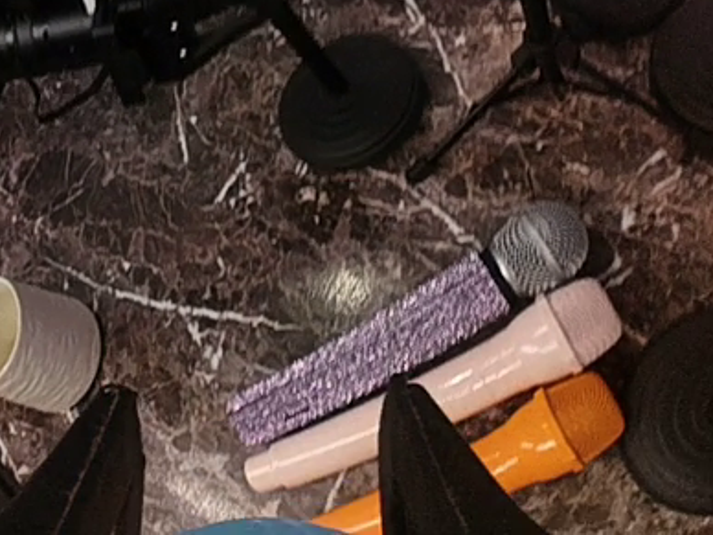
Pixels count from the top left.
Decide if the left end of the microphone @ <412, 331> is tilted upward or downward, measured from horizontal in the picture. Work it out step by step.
Ends: left <234, 427>; right <580, 219>
Result: Down.

